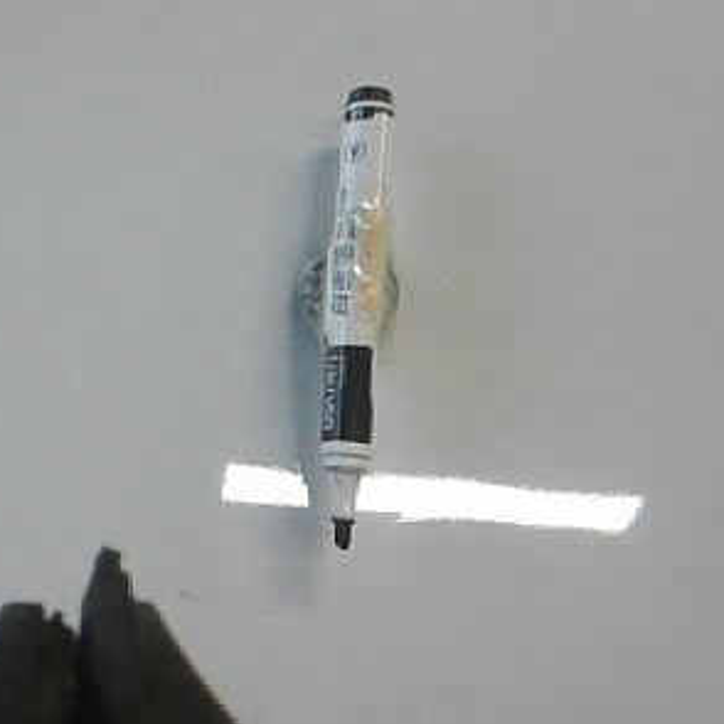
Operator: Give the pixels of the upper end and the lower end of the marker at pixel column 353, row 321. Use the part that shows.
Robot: column 371, row 87 and column 338, row 547
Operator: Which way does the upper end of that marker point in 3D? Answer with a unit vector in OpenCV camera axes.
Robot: (0.06, -0.97, 0.24)
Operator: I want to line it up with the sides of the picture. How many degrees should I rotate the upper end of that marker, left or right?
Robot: turn it left by 4 degrees
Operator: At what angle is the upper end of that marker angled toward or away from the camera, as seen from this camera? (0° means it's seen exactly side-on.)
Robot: away by 17 degrees
